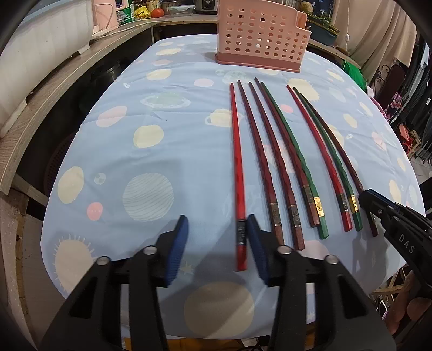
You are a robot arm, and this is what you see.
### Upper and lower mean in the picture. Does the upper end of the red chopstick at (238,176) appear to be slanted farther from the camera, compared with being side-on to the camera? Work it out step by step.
Ends: upper (231,83); lower (241,270)
Axis, lower to upper (right, down, forward): [0.02, -0.87, 0.49]
Result: Yes.

